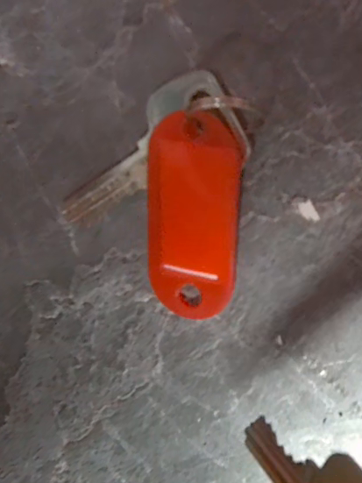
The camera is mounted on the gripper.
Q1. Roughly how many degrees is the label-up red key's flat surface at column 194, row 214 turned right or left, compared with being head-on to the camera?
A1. 20 degrees left

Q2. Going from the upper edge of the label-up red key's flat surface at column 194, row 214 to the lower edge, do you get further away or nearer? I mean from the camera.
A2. Further away

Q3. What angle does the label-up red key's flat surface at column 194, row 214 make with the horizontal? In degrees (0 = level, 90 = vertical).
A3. 4 degrees

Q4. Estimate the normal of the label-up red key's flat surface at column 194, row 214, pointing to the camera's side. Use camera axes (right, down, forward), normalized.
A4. [-0.34, 0.30, -0.89]

